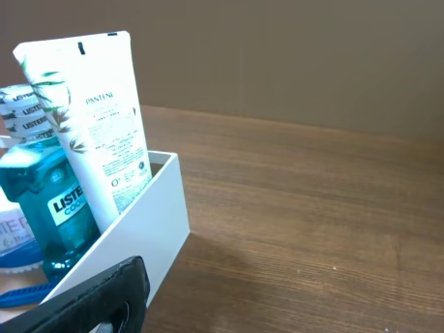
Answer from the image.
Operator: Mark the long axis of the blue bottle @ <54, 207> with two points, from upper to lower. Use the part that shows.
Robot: <28, 140> and <78, 272>
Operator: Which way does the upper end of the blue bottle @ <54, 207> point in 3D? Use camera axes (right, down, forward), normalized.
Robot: [-0.04, -0.86, -0.51]
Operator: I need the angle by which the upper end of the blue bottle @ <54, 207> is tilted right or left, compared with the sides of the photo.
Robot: 21 degrees left.
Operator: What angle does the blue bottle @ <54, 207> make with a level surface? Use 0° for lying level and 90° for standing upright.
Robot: 88 degrees.
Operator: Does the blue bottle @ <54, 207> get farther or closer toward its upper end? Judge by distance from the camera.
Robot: Closer.
